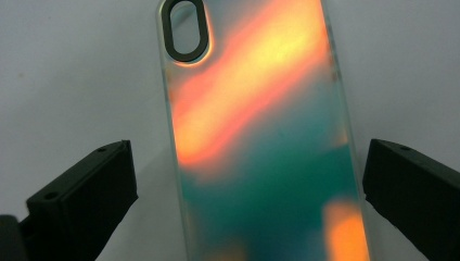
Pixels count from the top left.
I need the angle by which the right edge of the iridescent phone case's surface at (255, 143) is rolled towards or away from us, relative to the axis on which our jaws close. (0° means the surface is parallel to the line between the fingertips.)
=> Towards us by 7°
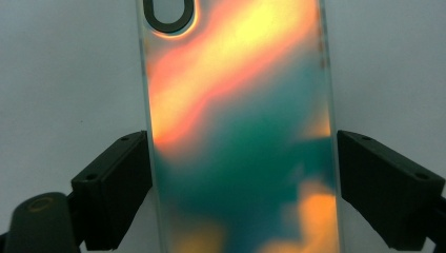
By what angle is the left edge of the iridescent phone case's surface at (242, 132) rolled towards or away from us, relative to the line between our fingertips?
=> Away from us by 2°
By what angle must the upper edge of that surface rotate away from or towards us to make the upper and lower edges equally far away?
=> Turn it away from us by 2°
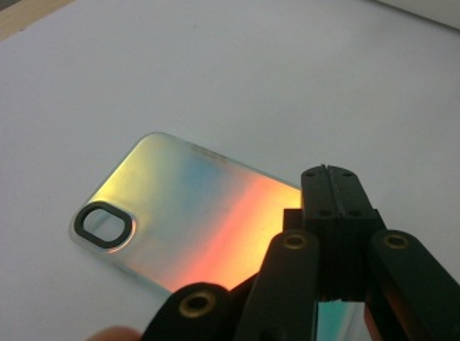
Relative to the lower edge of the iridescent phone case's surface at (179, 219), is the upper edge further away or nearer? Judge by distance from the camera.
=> Further away
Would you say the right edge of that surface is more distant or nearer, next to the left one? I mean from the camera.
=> Nearer
